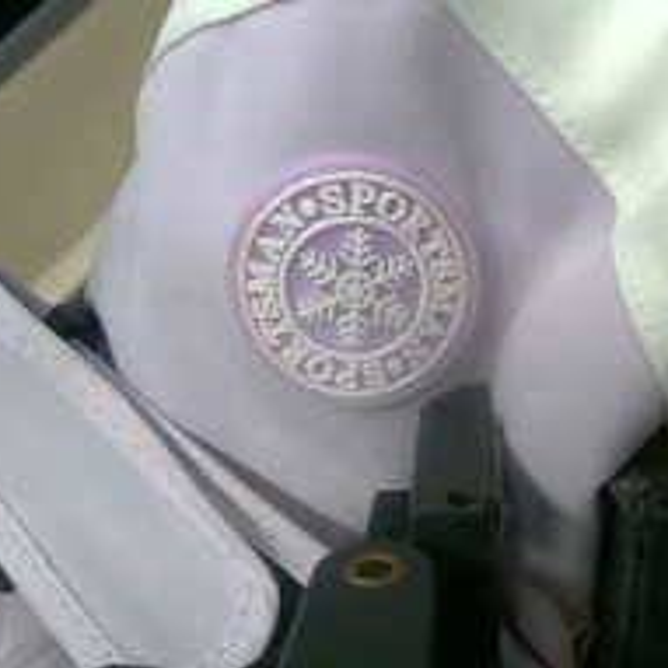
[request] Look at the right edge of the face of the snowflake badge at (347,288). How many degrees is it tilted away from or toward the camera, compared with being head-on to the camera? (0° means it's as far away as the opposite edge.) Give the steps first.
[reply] Normal (right, down, forward): x=-0.12, y=0.14, z=-0.98
Result: 6 degrees toward
